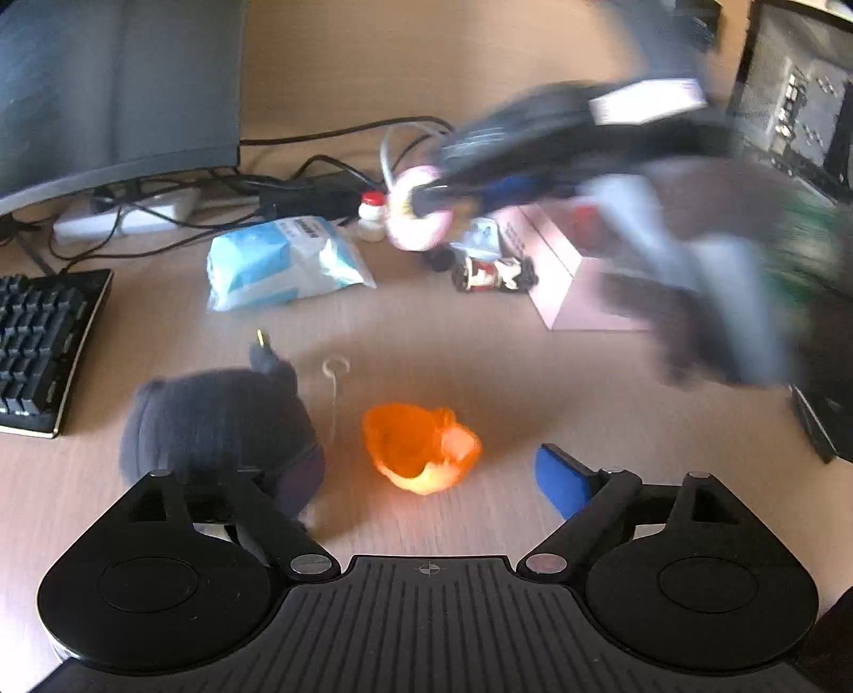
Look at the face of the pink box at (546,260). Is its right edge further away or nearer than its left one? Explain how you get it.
Normal (right, down, forward): (-0.97, 0.01, -0.24)
Result: Nearer.
